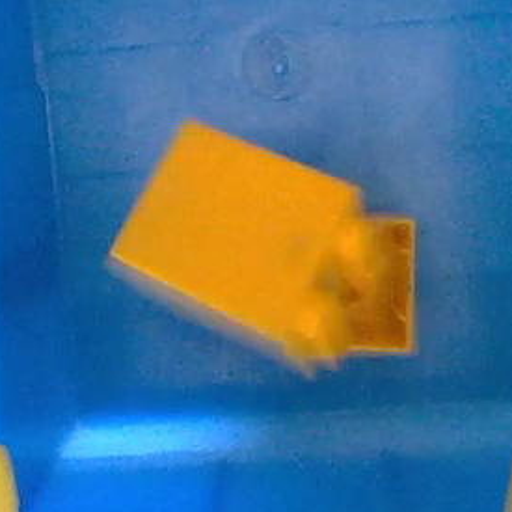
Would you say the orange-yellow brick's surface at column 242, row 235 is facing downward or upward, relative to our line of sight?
up

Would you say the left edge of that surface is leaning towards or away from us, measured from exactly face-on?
away

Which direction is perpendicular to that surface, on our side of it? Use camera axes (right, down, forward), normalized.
x=-0.16, y=-0.30, z=-0.94

